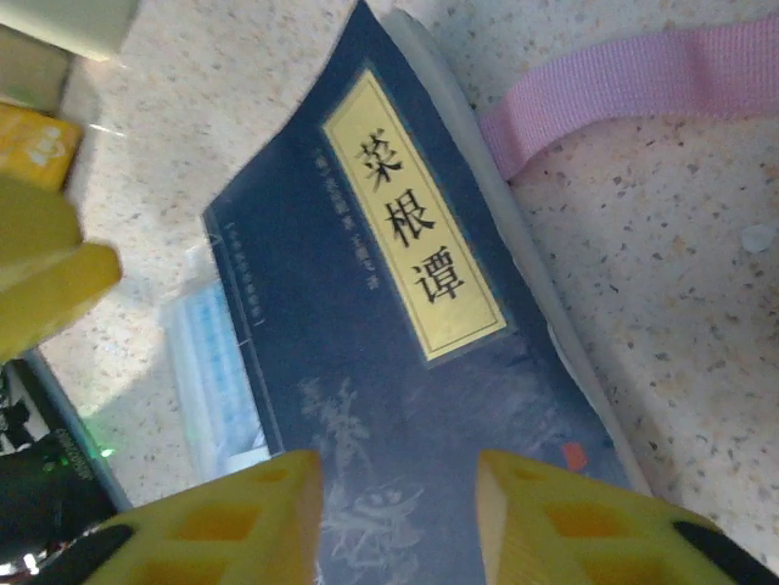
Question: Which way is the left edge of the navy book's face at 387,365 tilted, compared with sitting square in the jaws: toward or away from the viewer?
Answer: away

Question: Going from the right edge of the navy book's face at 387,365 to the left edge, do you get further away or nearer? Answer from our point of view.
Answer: further away

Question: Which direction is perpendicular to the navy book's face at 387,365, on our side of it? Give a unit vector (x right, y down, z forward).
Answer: (-0.55, 0.01, -0.84)

